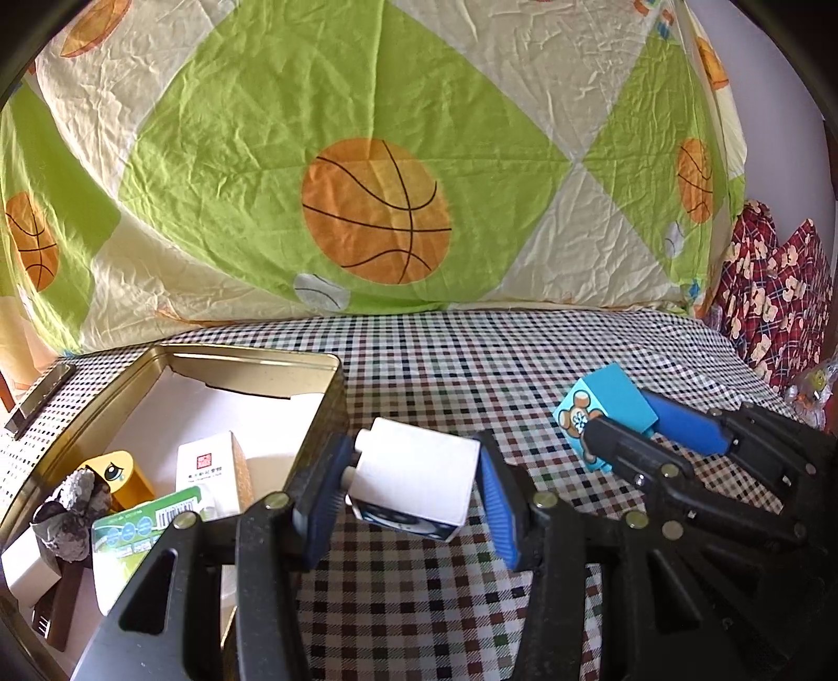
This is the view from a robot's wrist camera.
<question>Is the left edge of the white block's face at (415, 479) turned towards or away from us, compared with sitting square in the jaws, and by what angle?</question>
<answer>0 deg</answer>
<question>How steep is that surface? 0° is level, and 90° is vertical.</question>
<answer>16 deg</answer>
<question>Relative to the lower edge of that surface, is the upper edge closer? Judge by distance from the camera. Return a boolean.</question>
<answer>false</answer>
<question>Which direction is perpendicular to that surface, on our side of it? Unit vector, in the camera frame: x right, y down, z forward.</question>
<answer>[0.03, -0.71, -0.70]</answer>
